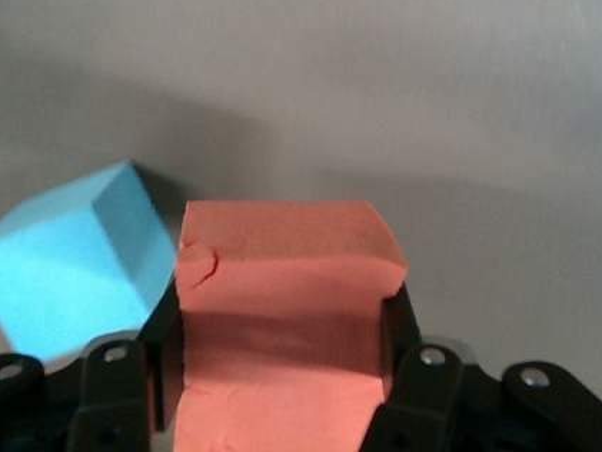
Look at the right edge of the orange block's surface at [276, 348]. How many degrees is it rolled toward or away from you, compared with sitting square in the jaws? away by 8°
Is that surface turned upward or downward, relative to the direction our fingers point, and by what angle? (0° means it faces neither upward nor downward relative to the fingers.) down by 2°
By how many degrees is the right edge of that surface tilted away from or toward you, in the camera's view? away by 5°
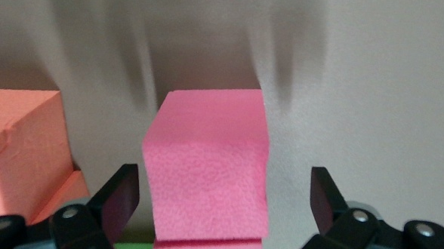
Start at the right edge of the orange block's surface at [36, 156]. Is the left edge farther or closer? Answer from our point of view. closer
